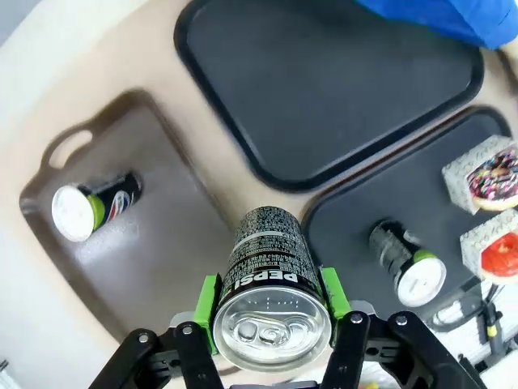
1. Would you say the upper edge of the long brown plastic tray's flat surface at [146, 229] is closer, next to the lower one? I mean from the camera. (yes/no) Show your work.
Normal (right, down, forward): x=-0.04, y=0.28, z=-0.96
Result: yes
